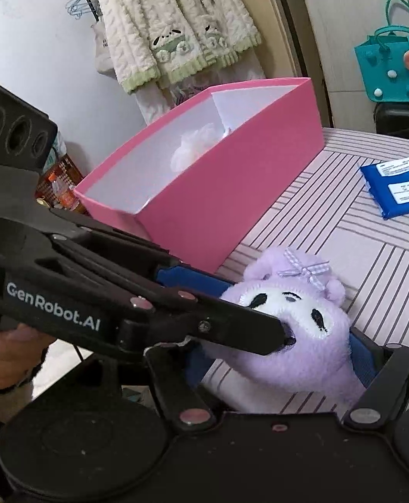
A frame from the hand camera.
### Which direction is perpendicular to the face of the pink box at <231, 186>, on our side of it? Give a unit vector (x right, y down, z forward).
x=0.65, y=0.27, z=-0.71

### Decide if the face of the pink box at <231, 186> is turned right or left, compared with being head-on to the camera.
right

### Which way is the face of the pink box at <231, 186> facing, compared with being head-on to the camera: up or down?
down

